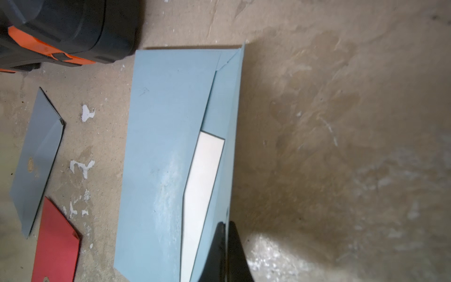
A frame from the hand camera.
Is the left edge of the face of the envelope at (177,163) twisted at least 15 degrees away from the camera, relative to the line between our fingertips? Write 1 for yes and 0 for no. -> 1
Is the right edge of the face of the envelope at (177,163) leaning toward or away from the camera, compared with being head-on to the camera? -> Toward the camera
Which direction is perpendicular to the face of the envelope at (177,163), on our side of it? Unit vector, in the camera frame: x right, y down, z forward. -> [-0.41, -0.01, -0.91]
